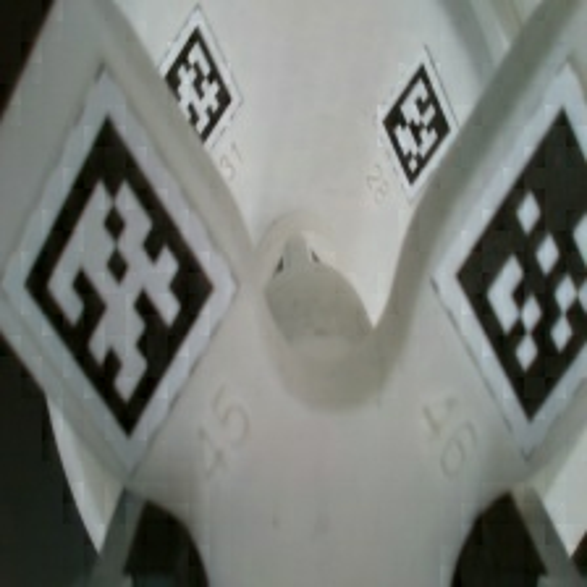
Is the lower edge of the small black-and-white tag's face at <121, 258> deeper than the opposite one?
Yes.

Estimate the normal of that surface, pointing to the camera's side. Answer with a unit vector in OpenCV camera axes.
[0.06, 0.34, -0.94]

